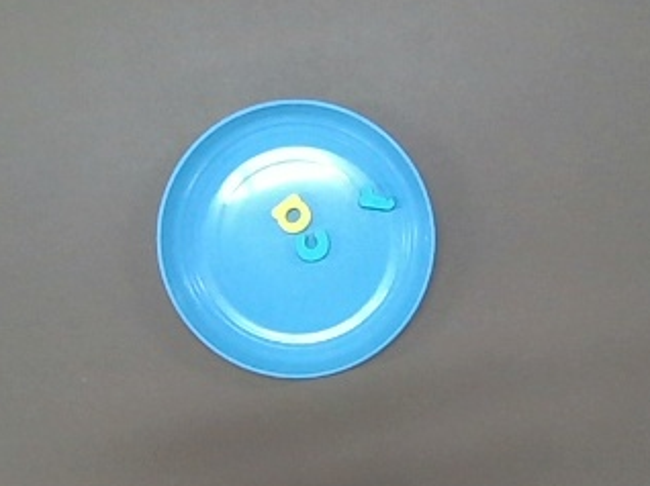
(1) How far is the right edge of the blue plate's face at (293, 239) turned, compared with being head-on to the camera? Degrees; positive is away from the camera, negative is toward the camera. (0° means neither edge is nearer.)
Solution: 0
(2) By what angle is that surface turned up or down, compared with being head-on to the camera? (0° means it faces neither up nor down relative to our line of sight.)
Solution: Down by 2°
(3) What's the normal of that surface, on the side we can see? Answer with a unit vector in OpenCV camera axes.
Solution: x=0.03, y=0.04, z=-1.00
